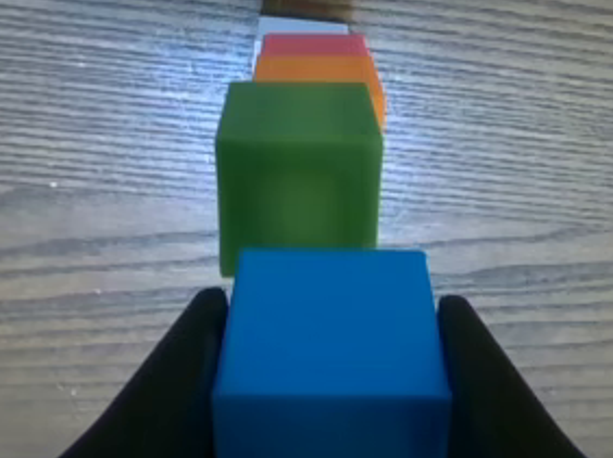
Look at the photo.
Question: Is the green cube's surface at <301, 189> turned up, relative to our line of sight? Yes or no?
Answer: no

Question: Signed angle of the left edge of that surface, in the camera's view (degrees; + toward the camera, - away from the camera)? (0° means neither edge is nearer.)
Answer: -3

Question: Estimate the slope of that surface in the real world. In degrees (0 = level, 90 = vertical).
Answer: 9 deg

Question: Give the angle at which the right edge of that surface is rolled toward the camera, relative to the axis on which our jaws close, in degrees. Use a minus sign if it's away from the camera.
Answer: 0

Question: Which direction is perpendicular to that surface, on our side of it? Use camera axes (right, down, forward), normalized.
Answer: [-0.04, 0.36, -0.93]

